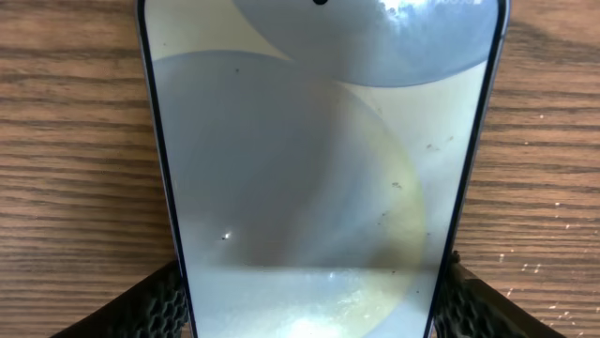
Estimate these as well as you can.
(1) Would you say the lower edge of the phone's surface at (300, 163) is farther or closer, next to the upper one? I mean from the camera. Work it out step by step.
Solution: Normal (right, down, forward): x=0.00, y=0.38, z=-0.93
Result: farther
